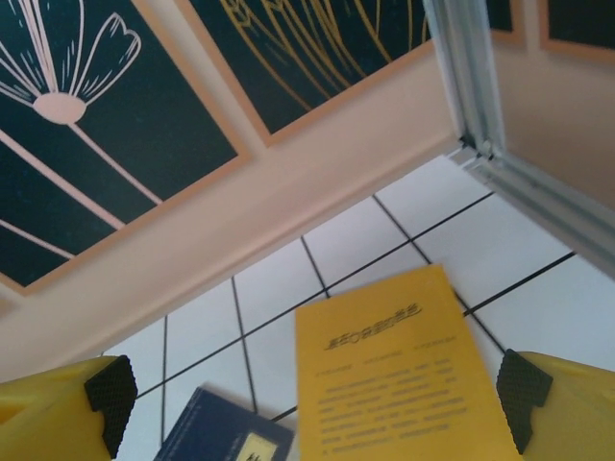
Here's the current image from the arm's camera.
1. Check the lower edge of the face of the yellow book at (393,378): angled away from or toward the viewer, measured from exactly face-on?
Toward.
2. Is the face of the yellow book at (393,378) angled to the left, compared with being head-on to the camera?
Yes.
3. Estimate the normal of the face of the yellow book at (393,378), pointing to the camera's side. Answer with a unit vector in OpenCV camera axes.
x=-0.41, y=-0.67, z=-0.61
